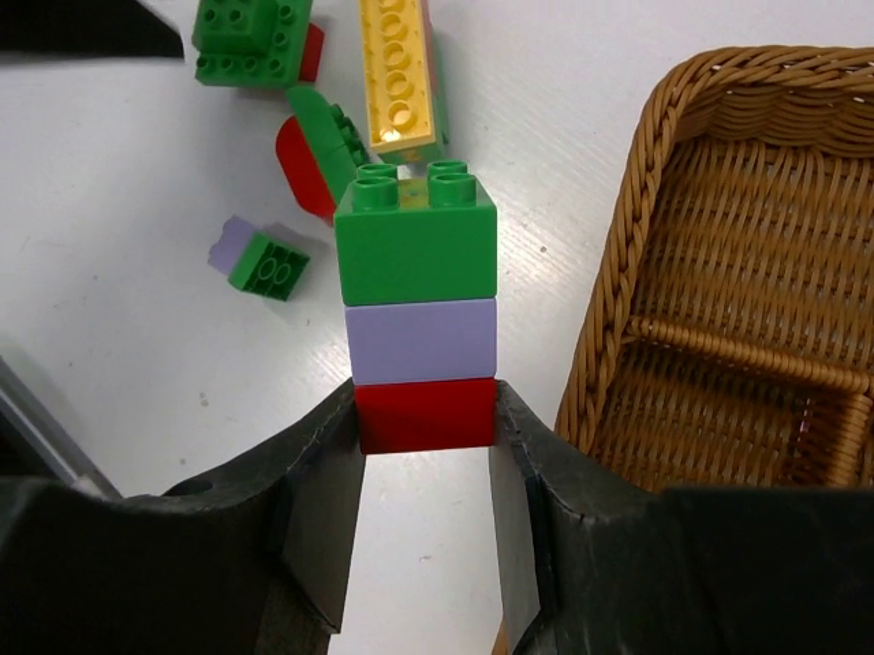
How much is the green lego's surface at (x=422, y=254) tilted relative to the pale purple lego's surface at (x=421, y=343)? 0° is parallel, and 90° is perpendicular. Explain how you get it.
Normal (right, down, forward): [0.05, 0.45, -0.89]
Other normal: [0.03, 0.46, -0.89]
Result: 1 deg.

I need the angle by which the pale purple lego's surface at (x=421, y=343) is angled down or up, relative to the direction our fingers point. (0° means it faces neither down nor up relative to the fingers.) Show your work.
Normal (right, down, forward): [0.03, 0.46, -0.89]
Fingers: [0.02, -0.77, 0.64]
Result: 23 deg up.

